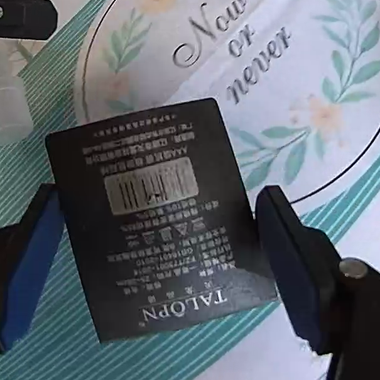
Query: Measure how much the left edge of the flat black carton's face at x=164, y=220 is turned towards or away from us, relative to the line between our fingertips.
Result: 0 degrees
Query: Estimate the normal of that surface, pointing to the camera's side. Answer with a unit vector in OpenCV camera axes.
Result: x=0.09, y=-0.05, z=-0.99
